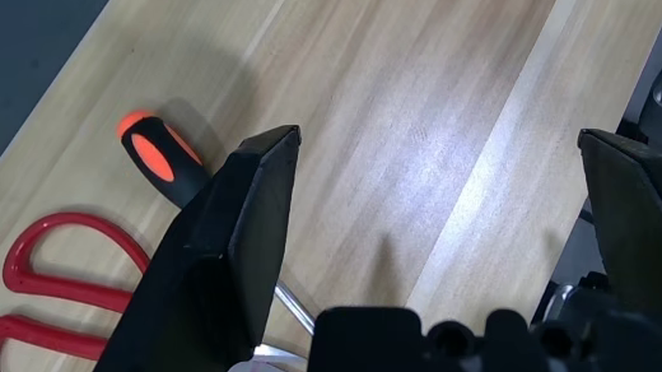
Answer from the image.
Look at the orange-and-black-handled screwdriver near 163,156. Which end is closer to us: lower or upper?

Lower

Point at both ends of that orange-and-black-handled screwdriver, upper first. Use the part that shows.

127,115 and 197,196

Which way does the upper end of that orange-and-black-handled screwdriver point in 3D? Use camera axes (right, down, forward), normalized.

x=-0.67, y=-0.73, z=0.15

